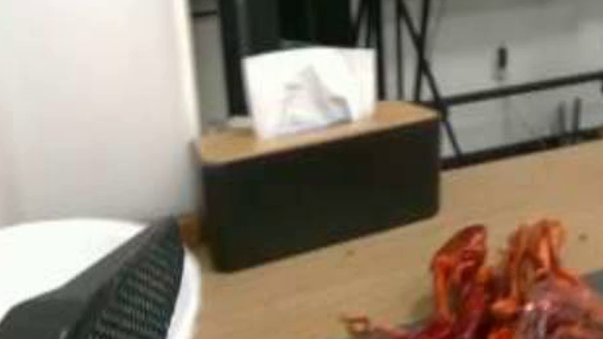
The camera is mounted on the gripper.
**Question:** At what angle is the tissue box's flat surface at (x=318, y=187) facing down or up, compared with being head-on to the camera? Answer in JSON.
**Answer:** {"direction": "down", "degrees": 20}

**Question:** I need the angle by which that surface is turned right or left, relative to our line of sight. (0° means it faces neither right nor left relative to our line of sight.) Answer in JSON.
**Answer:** {"direction": "right", "degrees": 19}

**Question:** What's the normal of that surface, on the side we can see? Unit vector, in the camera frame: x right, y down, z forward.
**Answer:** (0.29, 0.30, -0.91)

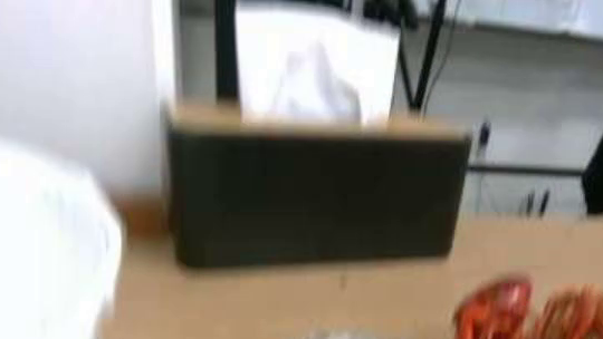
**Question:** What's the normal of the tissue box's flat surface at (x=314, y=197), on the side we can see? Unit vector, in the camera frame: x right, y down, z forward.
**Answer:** (0.27, 0.29, -0.92)

